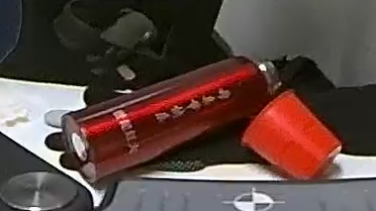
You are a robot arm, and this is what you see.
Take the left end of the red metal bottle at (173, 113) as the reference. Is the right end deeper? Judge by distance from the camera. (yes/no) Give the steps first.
Ends: right (273, 68); left (71, 154)
Axis, left to right (right, down, forward): x=0.84, y=-0.38, z=0.39
Result: yes
